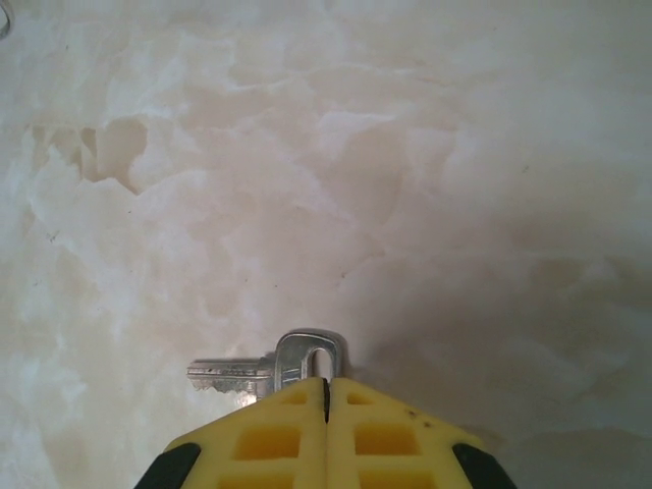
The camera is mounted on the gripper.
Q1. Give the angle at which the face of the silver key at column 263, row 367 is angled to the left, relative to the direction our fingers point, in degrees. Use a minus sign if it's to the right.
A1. 30

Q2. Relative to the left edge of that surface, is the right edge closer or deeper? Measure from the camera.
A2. closer

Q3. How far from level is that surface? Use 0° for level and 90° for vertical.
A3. 2°

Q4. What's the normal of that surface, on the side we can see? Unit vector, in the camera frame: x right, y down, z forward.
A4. [-0.44, -0.08, -0.90]

